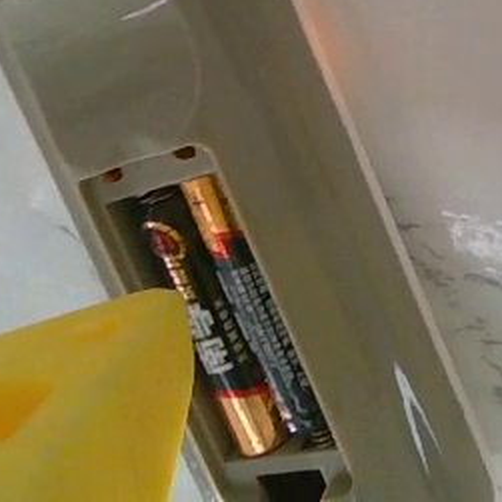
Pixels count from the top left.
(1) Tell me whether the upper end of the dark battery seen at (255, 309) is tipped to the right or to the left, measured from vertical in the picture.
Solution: To the left.
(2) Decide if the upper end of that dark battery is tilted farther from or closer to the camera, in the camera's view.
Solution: Closer to the camera.
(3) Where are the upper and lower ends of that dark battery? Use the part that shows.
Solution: (195, 178) and (322, 450)
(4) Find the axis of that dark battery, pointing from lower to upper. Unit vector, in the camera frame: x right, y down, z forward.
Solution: (-0.42, -0.86, -0.31)
